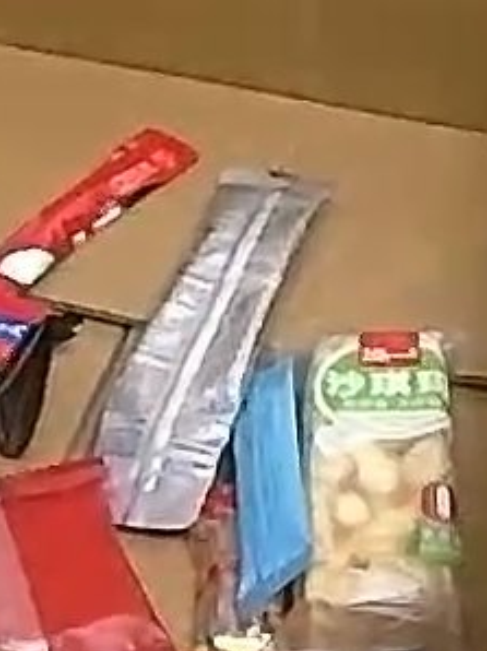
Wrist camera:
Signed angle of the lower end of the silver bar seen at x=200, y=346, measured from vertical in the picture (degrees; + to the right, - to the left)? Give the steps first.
Ends: lower x=125, y=526; upper x=276, y=165
Result: -23
